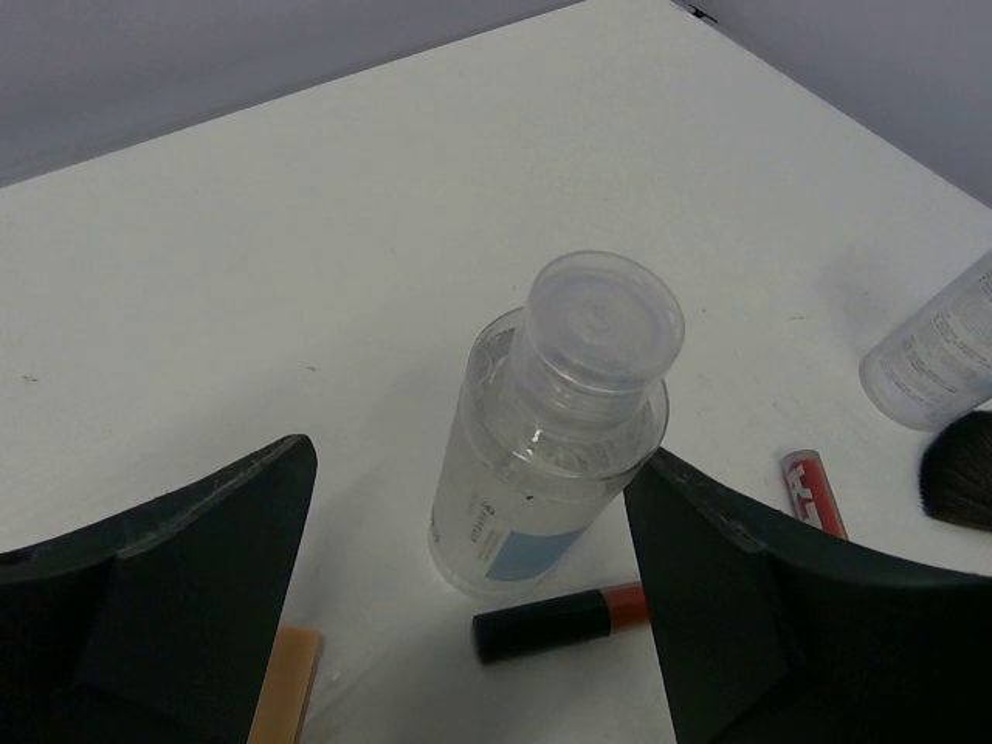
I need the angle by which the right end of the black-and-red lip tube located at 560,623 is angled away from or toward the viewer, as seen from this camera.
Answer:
Away from the viewer by 18°.
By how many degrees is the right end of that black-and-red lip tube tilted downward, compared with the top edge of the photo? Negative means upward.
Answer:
-12
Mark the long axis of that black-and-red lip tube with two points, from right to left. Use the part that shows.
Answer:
647,604 and 473,640
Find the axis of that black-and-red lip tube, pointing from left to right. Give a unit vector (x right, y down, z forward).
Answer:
[0.96, -0.09, 0.26]
